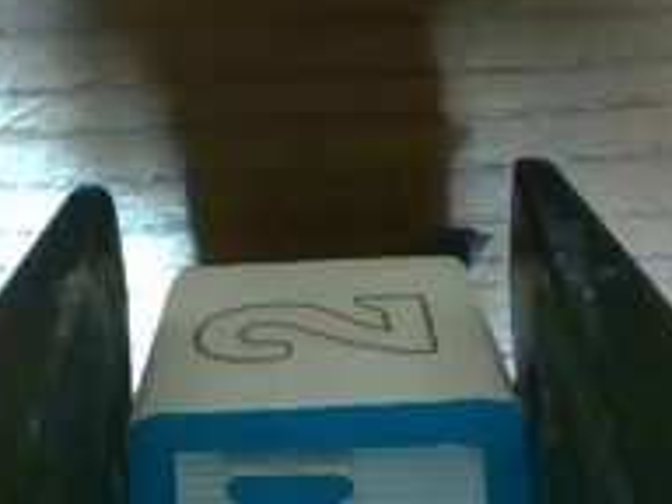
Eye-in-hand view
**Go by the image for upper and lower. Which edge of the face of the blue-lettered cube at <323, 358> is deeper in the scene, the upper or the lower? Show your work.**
Normal (right, down, forward): [-0.04, -0.94, -0.33]
Result: the upper edge

